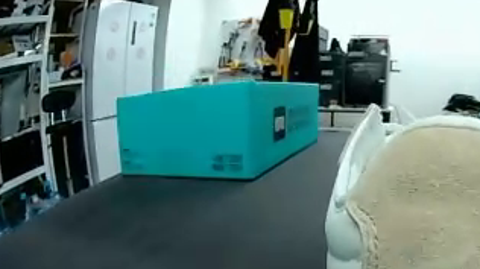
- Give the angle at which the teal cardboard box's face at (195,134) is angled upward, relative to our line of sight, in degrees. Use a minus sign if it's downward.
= -11
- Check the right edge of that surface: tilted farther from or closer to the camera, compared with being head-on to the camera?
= closer
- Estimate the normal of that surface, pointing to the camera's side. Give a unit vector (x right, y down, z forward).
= [-0.48, 0.14, -0.86]
